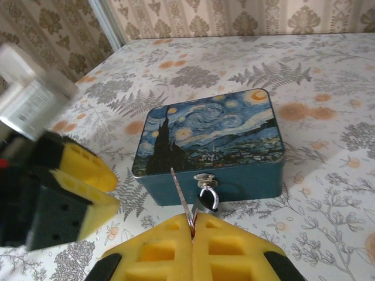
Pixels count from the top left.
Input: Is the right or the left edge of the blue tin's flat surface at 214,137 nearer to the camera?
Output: right
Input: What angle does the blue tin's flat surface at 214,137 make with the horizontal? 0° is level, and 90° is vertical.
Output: 0 deg
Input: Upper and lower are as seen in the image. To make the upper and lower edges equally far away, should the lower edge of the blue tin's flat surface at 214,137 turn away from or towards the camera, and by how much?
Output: turn it 44 deg away from the camera
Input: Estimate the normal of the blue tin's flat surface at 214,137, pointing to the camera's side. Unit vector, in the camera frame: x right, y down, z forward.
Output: (-0.27, -0.67, -0.69)
